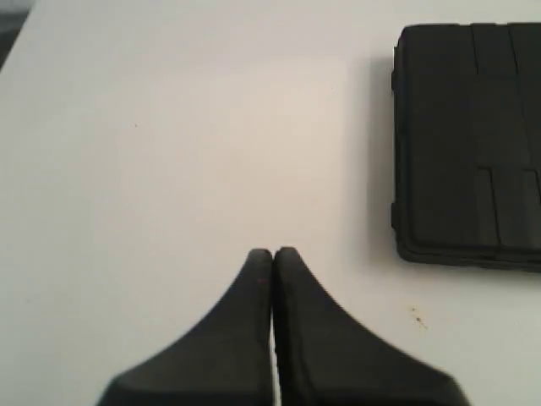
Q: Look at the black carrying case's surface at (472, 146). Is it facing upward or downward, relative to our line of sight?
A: upward
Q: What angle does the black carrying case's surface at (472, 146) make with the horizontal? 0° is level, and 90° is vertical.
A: 1°
